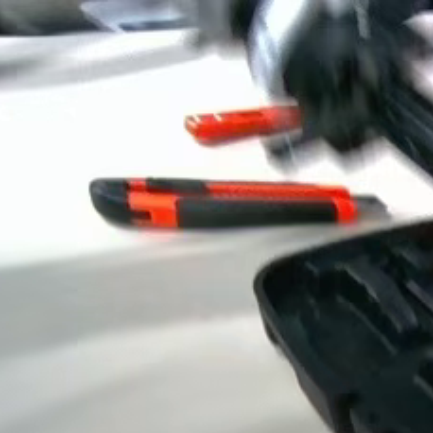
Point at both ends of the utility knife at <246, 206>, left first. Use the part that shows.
<91, 206> and <384, 205>

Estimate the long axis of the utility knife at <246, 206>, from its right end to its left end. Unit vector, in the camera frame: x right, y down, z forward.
x=-1.00, y=0.06, z=0.02

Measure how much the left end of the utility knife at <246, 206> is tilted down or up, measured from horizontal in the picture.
0°

